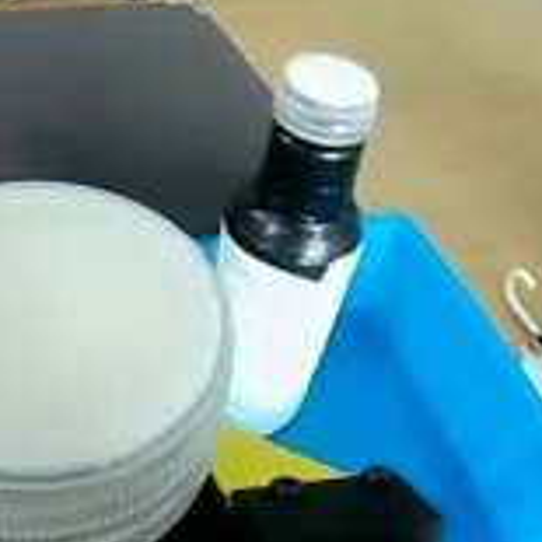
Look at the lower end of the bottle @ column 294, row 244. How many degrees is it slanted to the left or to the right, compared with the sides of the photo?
left by 10 degrees
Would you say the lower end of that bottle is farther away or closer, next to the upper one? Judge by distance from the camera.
farther away
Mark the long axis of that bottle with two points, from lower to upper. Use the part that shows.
column 256, row 432 and column 320, row 54
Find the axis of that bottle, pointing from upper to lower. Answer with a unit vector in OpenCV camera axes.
(-0.13, 0.80, 0.58)
